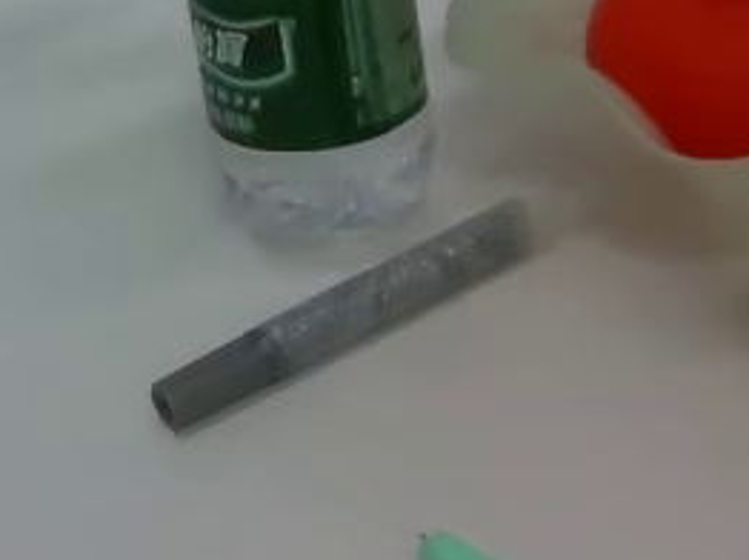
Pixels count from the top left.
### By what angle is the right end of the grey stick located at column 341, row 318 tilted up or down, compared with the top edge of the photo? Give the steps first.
Ends: right column 533, row 220; left column 158, row 413
Result: 27 deg up.

